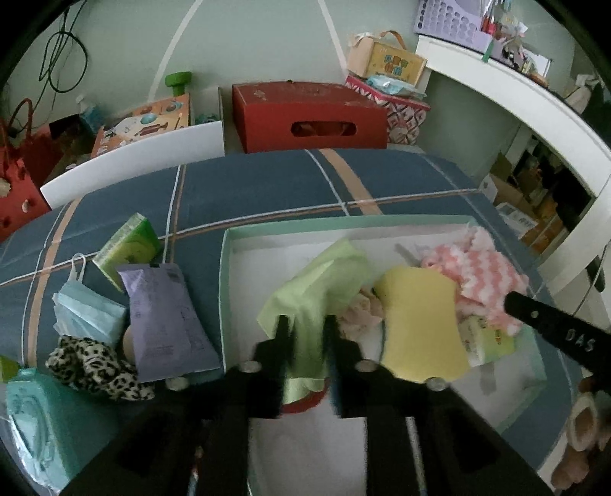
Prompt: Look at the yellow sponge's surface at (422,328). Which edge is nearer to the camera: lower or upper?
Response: lower

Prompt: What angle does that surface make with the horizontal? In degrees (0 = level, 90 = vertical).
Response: 4°

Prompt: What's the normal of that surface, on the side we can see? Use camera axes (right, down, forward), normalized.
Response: [0.06, -0.60, -0.80]

